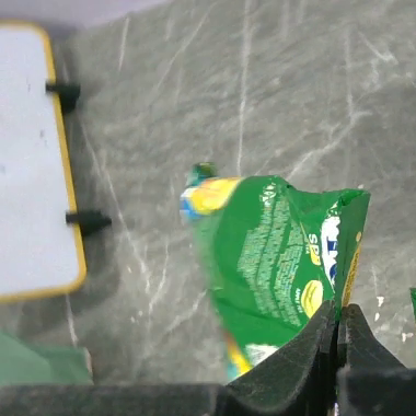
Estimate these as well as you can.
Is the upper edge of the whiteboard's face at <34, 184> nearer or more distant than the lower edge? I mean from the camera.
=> more distant
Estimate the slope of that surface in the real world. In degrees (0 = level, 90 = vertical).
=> 32°
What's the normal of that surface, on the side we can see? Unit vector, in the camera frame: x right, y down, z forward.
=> [0.10, -0.35, -0.93]
